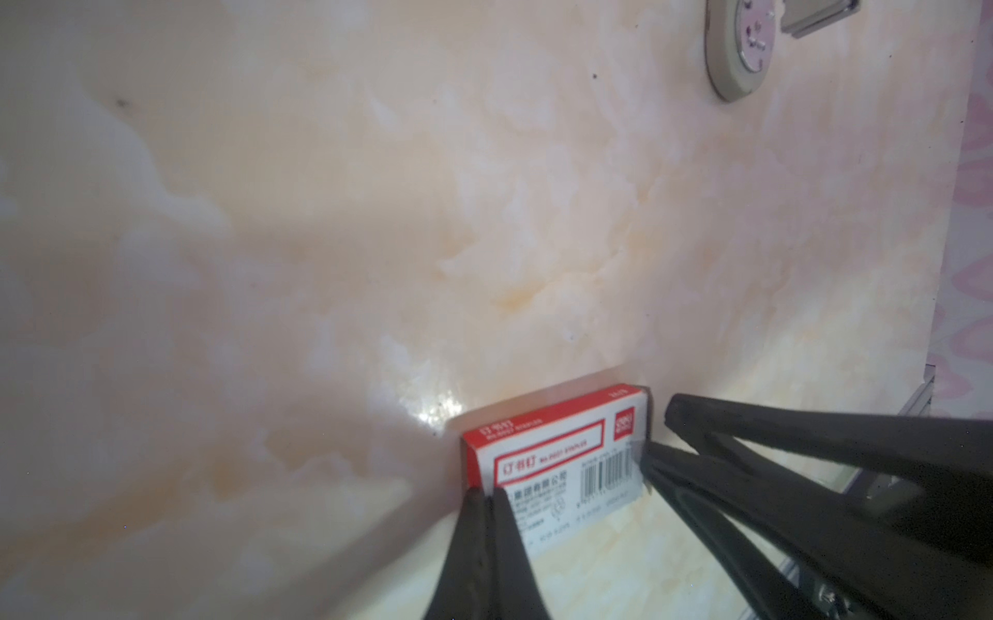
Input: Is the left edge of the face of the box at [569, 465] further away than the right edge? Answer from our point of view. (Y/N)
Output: N
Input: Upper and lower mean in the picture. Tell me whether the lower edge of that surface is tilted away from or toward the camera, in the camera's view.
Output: Away from the camera.
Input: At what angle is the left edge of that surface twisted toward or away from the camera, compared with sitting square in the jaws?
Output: 29° toward the camera.
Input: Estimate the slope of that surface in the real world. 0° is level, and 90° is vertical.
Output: 1°.
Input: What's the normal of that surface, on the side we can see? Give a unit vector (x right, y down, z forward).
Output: (0.53, 0.12, -0.84)
